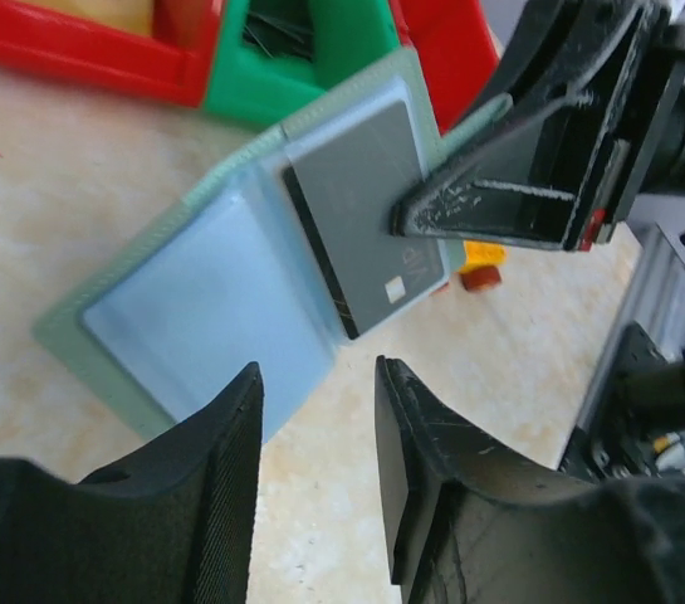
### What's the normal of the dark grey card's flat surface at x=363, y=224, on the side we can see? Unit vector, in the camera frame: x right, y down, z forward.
(0.52, 0.42, -0.74)

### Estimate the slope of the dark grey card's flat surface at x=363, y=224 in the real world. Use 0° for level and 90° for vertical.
44 degrees.

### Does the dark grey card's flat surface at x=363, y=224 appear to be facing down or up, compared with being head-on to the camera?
Down.

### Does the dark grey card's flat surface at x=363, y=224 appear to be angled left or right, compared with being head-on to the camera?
Right.

